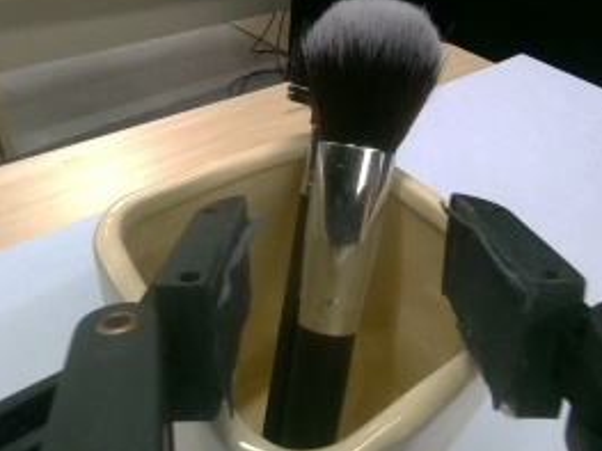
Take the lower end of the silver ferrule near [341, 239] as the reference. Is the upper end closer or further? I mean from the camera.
Closer.
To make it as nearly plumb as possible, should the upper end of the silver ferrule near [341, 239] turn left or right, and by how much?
Turn it right by 3°.
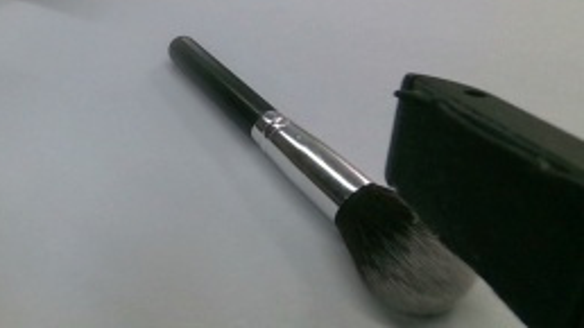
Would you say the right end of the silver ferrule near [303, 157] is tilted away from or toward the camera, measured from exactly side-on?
Toward.
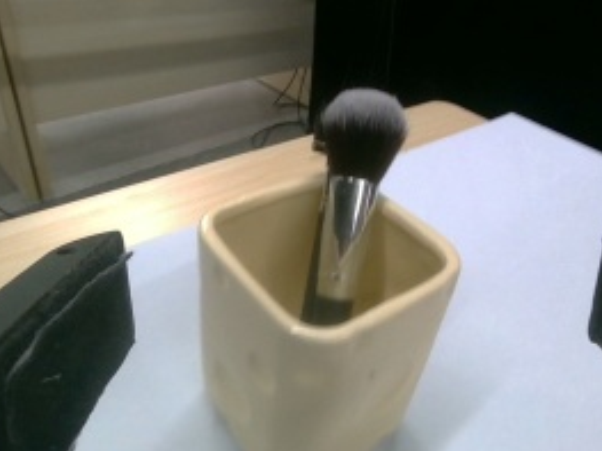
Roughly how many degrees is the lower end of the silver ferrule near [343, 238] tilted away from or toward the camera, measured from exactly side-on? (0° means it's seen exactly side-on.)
Away by 5°.
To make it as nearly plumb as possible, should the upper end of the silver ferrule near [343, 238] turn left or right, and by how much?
Turn it right by 2°.
